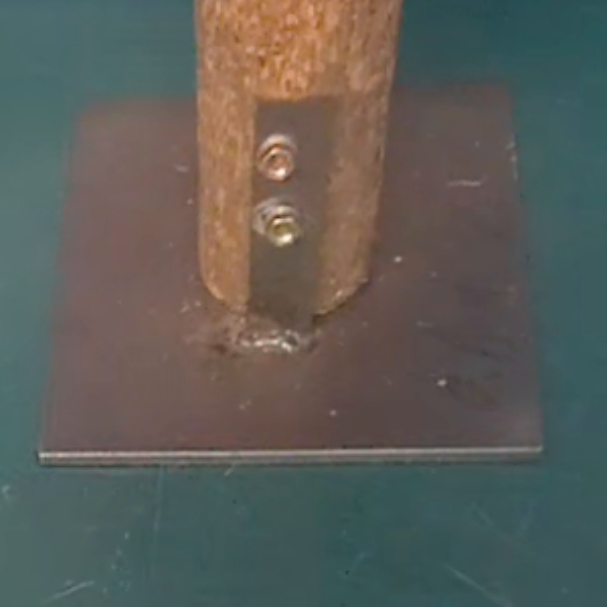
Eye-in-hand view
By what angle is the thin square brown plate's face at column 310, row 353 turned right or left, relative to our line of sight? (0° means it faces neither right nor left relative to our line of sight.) Right by 4 degrees.
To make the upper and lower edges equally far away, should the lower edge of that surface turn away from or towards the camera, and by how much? Turn it away from the camera by 43 degrees.
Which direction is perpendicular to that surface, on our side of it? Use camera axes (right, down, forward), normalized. (0.04, -0.70, -0.71)
